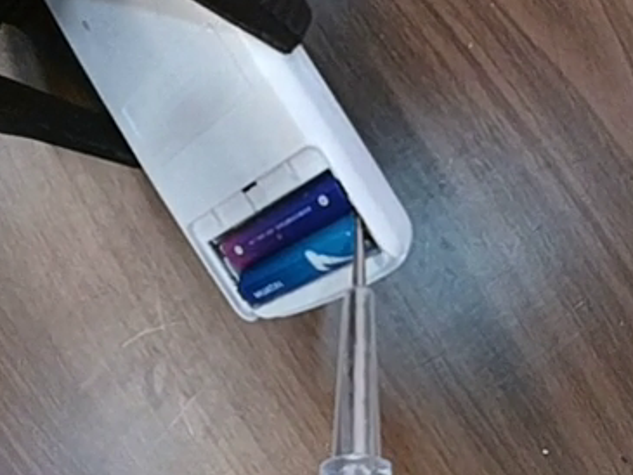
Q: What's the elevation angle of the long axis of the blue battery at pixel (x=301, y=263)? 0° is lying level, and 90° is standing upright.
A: 35 deg
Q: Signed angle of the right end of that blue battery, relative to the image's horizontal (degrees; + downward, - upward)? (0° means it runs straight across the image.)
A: -29
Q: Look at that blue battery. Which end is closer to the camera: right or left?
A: the right end
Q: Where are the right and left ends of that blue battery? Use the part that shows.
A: (x=361, y=230) and (x=242, y=296)
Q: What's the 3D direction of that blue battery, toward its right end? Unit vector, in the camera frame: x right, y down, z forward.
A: (0.69, -0.41, -0.59)
